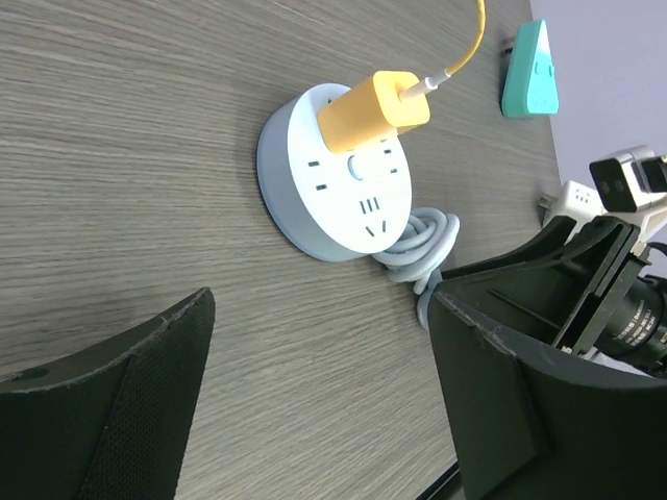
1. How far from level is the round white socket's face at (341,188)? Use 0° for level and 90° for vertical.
4°
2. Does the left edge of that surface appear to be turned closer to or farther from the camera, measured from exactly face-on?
closer to the camera
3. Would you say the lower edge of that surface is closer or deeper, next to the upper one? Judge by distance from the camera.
closer
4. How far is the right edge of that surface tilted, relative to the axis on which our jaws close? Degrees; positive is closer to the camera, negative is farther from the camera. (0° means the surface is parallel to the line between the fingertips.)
-41
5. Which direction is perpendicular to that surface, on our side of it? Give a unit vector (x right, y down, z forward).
[0.67, -0.17, -0.72]
